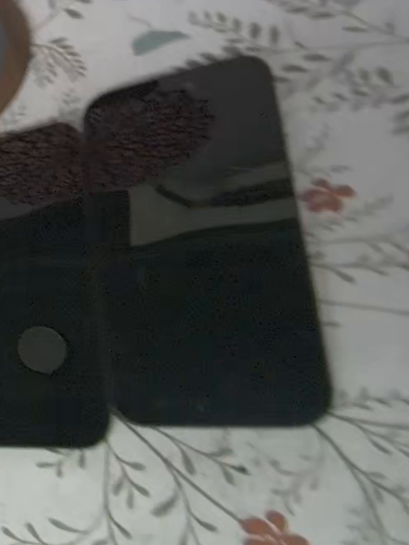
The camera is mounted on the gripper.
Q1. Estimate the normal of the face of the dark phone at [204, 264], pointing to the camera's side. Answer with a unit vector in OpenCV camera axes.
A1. (0.05, -0.26, -0.96)

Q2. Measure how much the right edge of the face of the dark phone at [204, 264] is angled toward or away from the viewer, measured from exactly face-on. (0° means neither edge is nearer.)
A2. away by 3 deg

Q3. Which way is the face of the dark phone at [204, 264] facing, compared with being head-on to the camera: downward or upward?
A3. up

